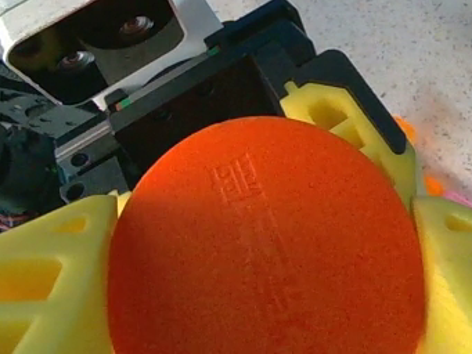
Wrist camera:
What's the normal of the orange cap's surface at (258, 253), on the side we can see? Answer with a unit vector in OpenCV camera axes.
[-0.09, -0.25, -0.96]

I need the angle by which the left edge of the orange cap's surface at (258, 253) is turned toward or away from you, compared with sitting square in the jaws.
2 degrees away

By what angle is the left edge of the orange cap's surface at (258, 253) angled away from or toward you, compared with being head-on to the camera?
3 degrees away

